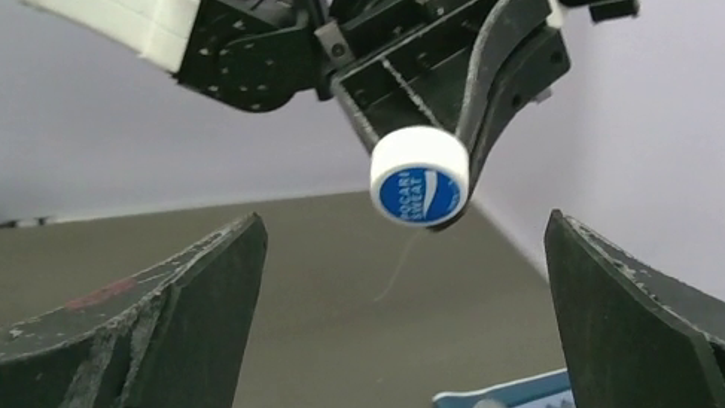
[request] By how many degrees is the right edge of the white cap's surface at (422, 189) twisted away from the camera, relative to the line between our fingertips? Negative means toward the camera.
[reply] 4
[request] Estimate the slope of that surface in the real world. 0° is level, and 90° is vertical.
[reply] 74°
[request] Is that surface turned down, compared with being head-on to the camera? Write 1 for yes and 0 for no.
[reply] 1
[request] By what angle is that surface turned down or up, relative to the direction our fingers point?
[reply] up by 6°
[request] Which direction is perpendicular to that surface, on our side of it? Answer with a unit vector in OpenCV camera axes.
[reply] [0.02, 0.76, -0.65]
